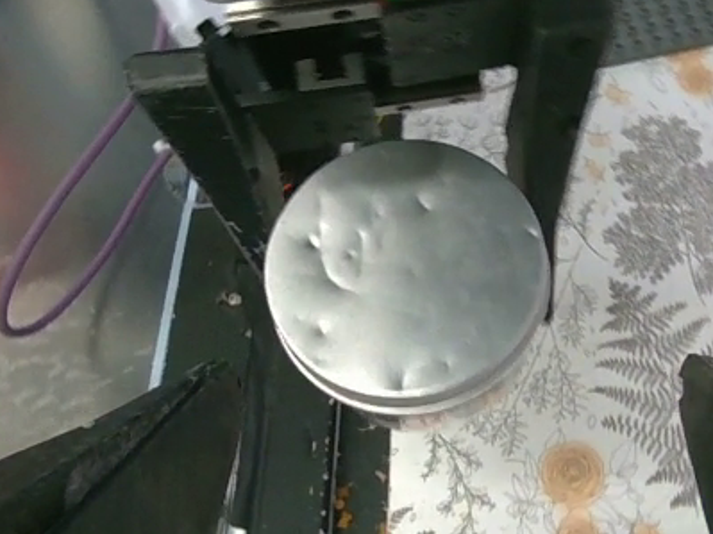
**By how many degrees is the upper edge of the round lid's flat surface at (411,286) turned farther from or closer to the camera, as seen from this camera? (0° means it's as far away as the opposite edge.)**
23° farther from the camera.

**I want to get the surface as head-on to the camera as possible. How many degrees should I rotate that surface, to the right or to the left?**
Turn it 6° to the right.

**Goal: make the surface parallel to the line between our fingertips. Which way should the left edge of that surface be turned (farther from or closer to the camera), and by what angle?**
Turn it 1° closer to the camera.

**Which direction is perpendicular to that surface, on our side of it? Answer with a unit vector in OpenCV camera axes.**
[-0.15, -0.41, -0.90]

